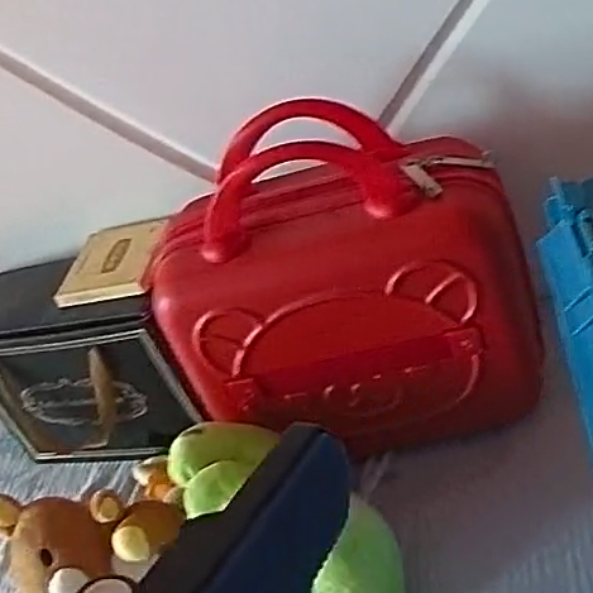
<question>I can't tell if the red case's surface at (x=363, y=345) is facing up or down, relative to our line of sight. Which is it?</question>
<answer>down</answer>
